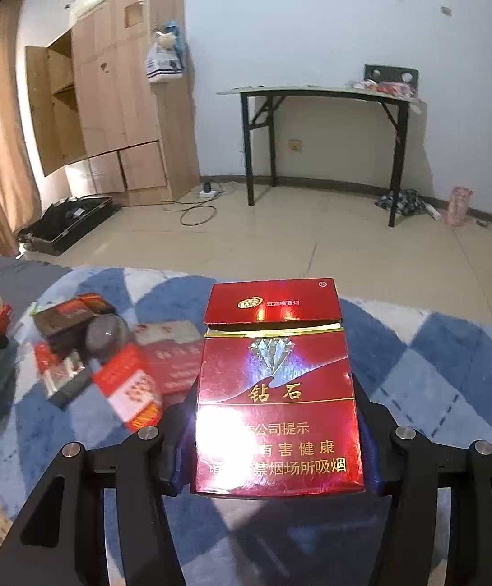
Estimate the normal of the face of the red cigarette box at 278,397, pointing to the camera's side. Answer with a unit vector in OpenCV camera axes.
[-0.13, -0.65, -0.75]

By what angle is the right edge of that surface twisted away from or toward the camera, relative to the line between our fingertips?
Toward the camera by 3 deg

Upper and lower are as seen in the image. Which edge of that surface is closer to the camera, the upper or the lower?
The lower edge

